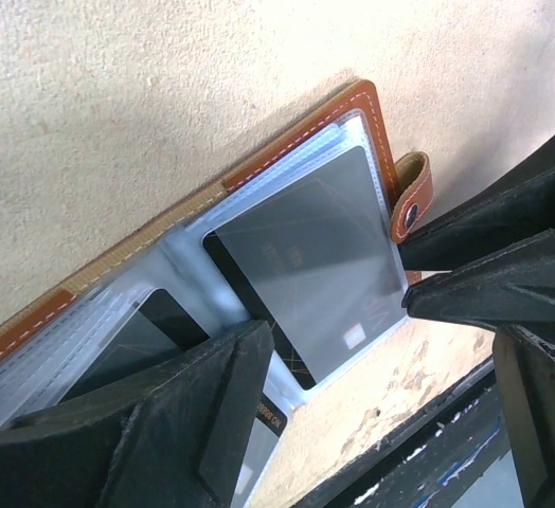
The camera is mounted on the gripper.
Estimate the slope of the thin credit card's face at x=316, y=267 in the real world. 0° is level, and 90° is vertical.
1 degree.

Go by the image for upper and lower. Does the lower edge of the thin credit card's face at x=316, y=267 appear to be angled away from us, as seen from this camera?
Yes.

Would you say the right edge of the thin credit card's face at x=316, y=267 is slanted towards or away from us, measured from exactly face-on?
Away.

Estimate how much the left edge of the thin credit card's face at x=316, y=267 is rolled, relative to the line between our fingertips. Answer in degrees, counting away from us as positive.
-46

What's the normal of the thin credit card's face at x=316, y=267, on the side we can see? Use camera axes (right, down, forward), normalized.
[0.54, 0.37, -0.75]

